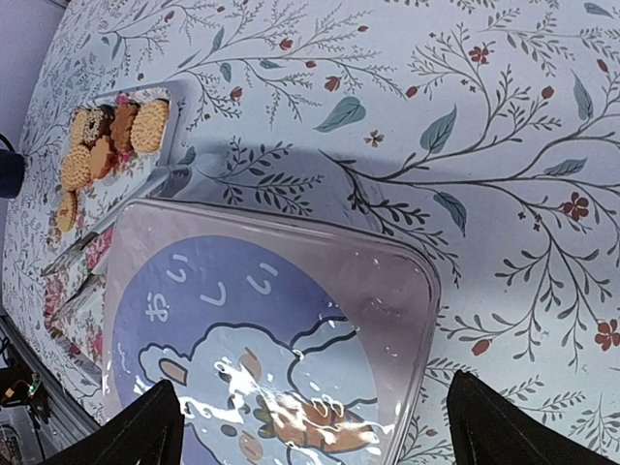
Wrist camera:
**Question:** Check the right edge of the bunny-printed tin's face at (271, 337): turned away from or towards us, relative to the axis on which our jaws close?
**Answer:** Towards us

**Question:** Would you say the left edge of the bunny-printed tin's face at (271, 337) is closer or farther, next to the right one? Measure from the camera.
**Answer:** Farther

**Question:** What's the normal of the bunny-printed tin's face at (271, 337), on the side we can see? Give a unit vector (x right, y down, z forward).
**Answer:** [-0.33, -0.04, -0.94]

